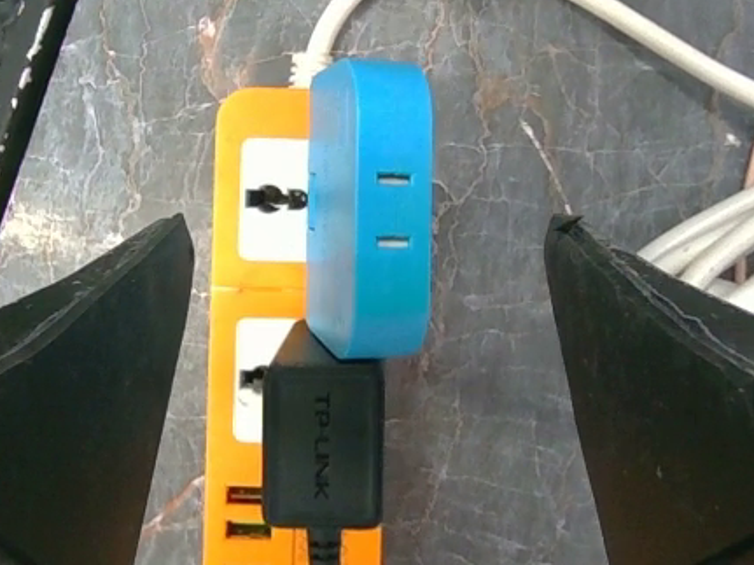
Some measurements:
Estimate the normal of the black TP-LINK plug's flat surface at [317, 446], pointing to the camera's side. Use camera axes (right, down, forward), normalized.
(-0.02, 0.12, -0.99)
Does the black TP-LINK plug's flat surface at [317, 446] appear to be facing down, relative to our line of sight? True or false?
true
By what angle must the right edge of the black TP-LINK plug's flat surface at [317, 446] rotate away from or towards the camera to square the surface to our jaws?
turn it away from the camera by 1 deg
